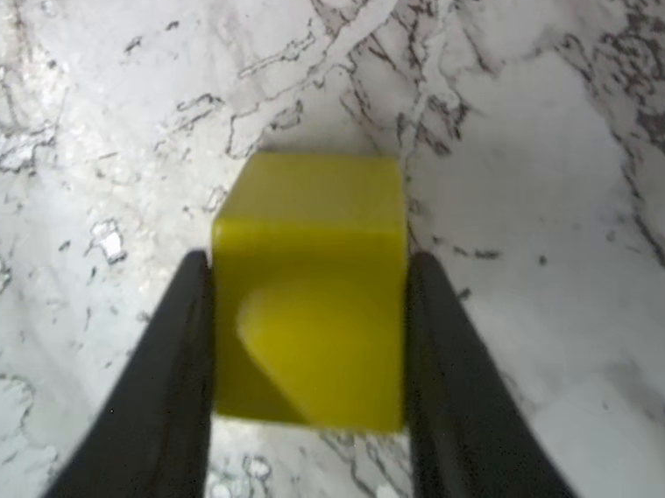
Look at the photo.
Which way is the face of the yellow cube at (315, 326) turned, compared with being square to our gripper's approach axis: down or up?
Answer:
Up
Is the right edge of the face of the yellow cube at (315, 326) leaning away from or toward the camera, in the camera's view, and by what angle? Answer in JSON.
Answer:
{"direction": "toward", "degrees": 3}
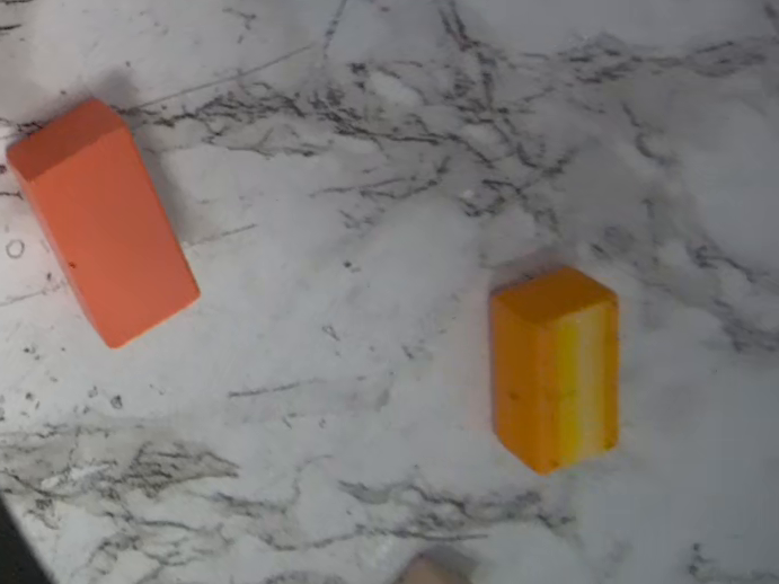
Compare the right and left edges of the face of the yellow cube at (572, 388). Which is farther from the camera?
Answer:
The right edge
